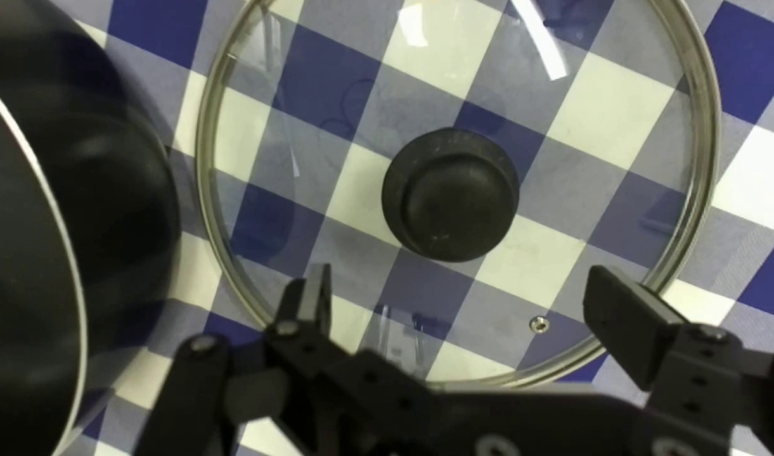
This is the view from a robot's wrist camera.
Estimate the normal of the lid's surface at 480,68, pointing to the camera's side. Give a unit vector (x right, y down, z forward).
[-0.03, 0.29, -0.96]
